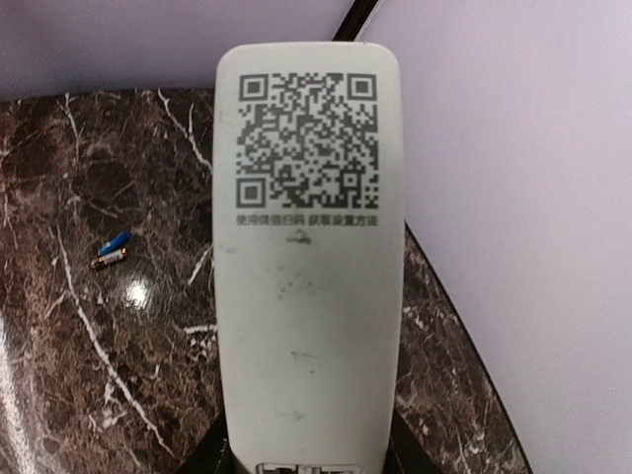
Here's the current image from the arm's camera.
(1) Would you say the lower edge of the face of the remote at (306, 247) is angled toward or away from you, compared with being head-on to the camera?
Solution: away
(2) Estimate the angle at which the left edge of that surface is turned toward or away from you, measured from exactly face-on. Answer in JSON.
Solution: {"direction": "away", "degrees": 3}
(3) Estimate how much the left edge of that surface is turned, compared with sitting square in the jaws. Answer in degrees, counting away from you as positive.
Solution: 3
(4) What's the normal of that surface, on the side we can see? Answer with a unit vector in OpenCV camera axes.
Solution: (-0.03, 0.11, -0.99)
